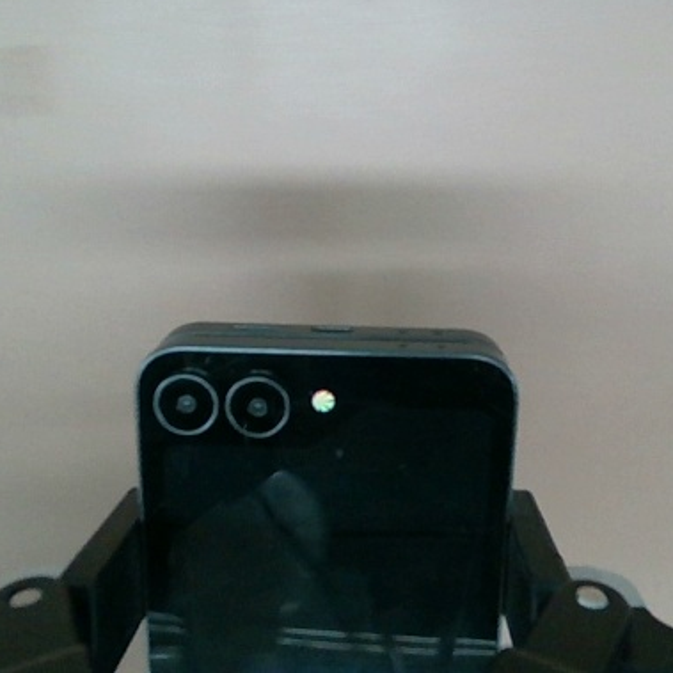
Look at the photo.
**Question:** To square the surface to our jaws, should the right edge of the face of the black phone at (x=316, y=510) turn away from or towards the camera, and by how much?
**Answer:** 0 deg

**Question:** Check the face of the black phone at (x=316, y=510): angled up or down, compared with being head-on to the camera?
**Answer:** Down

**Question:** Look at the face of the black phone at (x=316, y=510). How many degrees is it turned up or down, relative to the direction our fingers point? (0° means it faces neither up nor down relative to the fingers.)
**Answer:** 3 deg down

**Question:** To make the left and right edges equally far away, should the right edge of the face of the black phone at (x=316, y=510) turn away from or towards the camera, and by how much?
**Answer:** Turn it 5 deg away from the camera

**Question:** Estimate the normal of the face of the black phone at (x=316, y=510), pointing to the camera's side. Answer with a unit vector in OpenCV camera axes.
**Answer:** x=-0.05, y=0.26, z=-0.96

